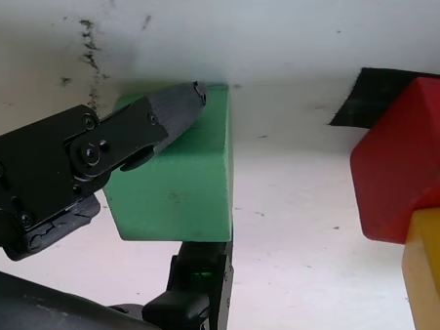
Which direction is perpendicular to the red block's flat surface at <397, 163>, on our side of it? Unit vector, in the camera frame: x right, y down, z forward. [-0.97, -0.16, -0.17]
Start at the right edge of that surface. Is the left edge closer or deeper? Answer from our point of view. deeper
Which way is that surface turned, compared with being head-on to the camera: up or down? up
